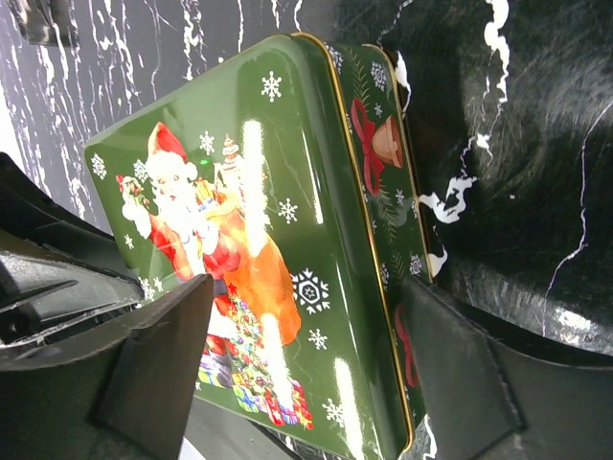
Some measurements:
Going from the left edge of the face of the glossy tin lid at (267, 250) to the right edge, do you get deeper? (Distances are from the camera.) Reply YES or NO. NO
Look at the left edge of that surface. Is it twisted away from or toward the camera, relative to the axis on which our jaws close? away
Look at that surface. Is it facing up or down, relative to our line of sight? down
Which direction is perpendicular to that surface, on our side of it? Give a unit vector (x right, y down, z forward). [-0.62, 0.27, -0.74]
